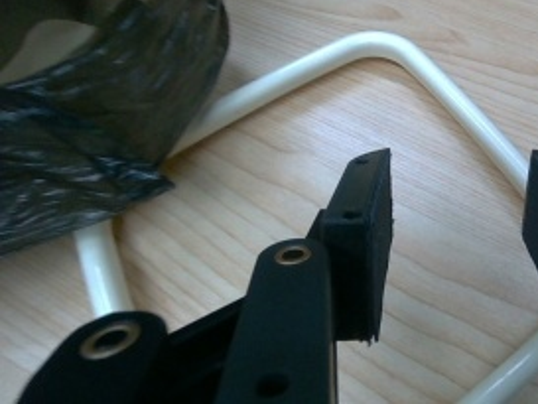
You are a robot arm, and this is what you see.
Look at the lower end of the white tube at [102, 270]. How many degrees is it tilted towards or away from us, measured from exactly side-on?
towards by 26°
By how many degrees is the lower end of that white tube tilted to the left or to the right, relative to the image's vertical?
right by 16°
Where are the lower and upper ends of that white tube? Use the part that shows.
[115, 314] and [89, 226]
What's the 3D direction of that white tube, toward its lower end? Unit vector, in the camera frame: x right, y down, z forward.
x=0.38, y=0.81, z=-0.44
